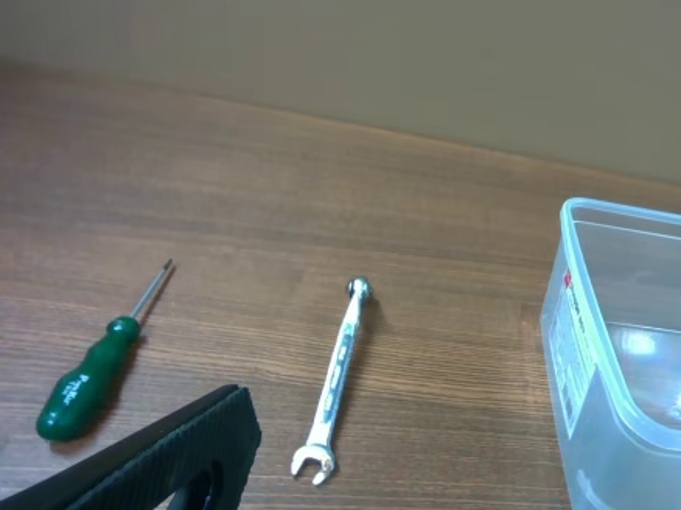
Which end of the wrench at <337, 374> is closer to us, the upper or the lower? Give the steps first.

Ends: lower <307, 483>; upper <363, 277>
Axis, upper to lower (right, down, forward): x=-0.21, y=0.65, z=-0.73
Result: Lower.

